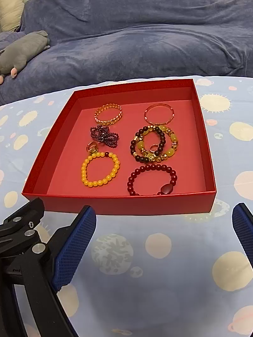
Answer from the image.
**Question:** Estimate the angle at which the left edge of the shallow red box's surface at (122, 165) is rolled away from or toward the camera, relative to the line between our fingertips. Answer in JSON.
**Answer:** {"direction": "away", "degrees": 5}

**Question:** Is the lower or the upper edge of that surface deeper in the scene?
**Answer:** Upper

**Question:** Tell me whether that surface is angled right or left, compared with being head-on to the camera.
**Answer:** Left

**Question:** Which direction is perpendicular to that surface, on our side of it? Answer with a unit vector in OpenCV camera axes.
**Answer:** x=-0.22, y=-0.60, z=-0.77

